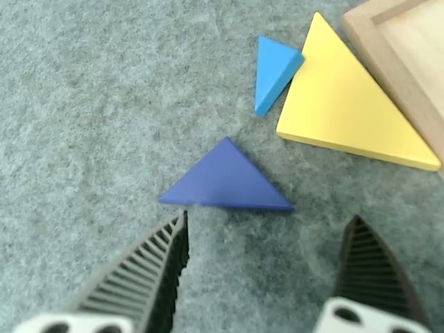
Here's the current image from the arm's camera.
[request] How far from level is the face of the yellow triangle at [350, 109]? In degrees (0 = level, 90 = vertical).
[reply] 2°
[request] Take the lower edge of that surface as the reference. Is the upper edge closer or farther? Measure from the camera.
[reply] Farther
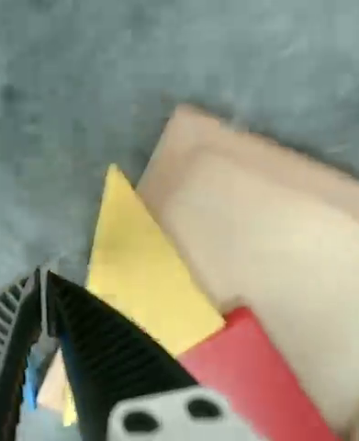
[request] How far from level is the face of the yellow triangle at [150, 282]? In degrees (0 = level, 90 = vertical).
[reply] 5°
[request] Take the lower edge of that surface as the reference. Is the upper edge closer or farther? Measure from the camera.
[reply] Closer
